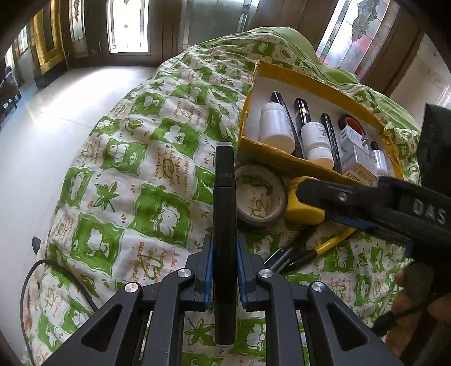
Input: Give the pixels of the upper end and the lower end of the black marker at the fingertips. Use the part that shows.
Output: <225, 141> and <224, 345>
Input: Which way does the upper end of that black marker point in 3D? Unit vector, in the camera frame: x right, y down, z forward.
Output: x=0.01, y=-0.94, z=0.34
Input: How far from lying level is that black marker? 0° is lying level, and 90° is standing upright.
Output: 8 degrees.
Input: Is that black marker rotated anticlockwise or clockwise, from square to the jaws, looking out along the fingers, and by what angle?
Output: 0 degrees.
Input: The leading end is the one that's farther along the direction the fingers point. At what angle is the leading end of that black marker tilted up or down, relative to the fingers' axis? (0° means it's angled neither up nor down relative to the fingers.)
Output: Up by 59 degrees.
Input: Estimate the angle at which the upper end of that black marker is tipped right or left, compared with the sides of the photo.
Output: 0 degrees.
